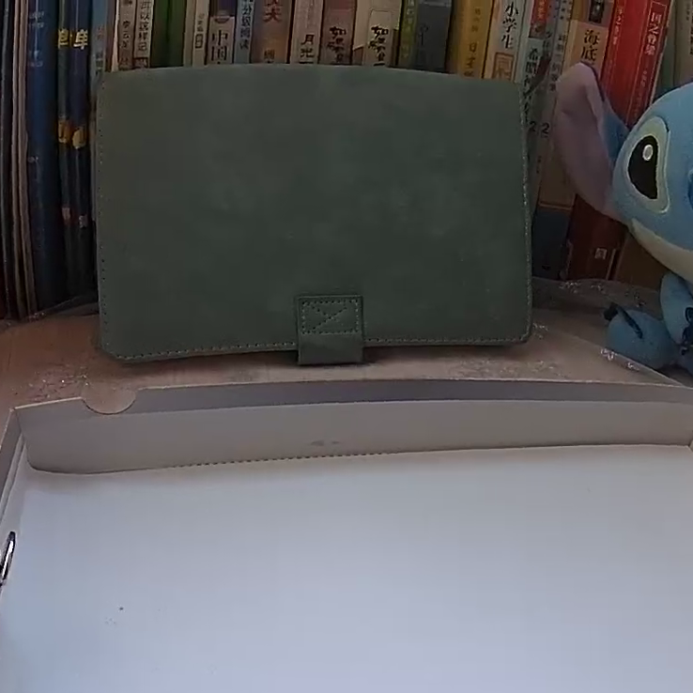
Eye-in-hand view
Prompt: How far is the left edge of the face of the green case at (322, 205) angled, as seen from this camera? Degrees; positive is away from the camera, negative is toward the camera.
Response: -11

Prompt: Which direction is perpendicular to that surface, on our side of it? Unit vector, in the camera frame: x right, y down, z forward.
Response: [0.22, -0.01, -0.97]

